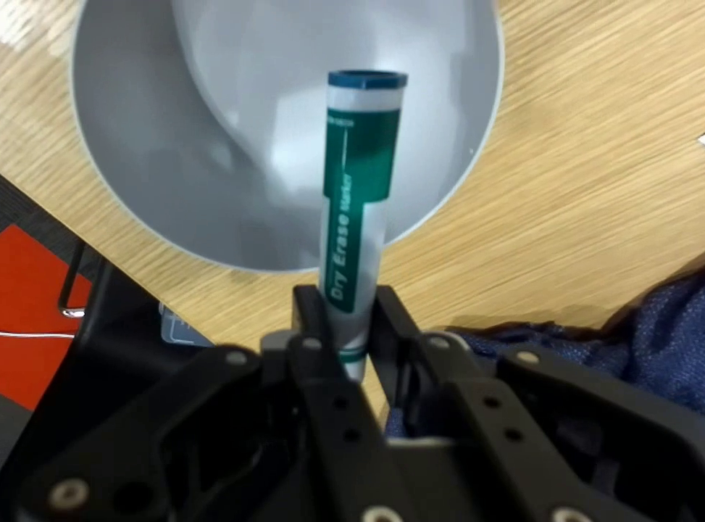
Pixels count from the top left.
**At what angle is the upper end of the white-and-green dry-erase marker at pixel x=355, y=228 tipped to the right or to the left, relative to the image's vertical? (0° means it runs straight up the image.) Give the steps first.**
Ends: upper x=367, y=70; lower x=344, y=379
Result: 4 degrees right.

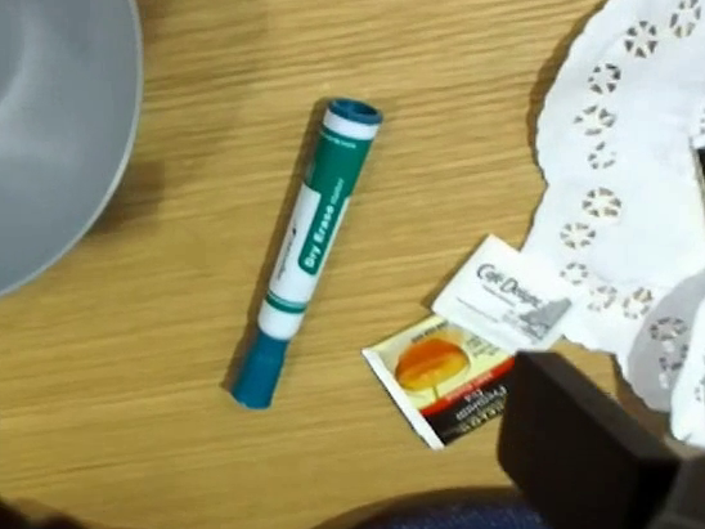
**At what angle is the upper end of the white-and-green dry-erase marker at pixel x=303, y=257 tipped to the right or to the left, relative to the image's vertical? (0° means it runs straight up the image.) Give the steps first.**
Ends: upper x=360, y=101; lower x=247, y=407
Result: 20 degrees right.

